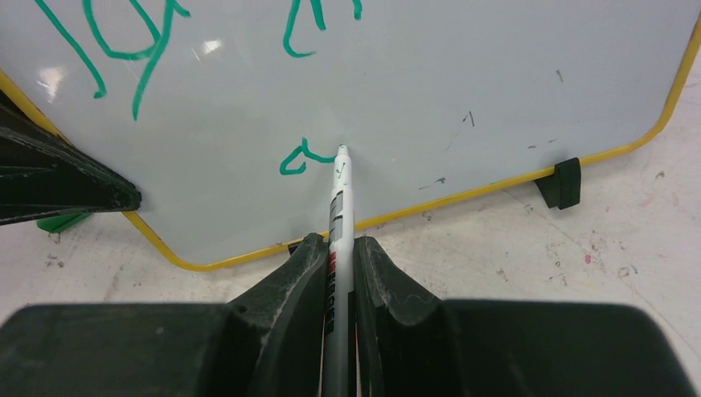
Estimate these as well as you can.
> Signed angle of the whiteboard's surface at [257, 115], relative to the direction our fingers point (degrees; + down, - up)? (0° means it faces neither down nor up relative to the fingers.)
-9
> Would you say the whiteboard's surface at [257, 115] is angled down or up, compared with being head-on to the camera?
Down
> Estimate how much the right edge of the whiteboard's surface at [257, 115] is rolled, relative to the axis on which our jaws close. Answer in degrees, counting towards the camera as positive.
-9
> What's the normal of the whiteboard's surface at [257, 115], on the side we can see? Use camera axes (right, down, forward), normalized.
x=0.17, y=0.64, z=-0.75
